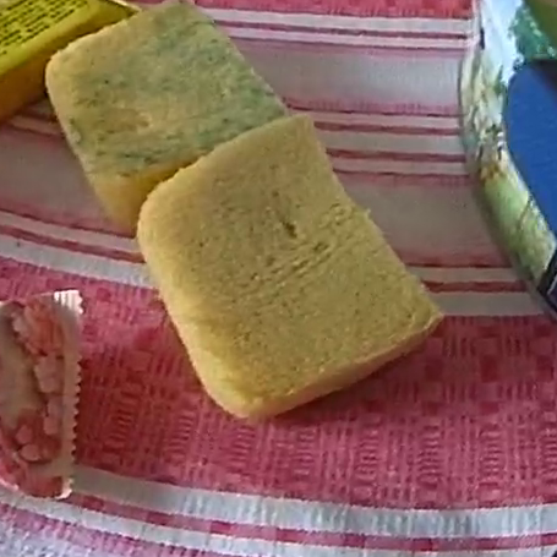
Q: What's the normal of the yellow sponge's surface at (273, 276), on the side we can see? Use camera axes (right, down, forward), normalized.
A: [0.03, -0.38, -0.93]
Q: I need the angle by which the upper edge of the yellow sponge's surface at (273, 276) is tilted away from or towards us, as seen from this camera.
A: 22 degrees away from us
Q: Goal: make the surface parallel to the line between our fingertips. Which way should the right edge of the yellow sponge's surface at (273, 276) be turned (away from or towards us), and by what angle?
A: turn it 4 degrees away from us
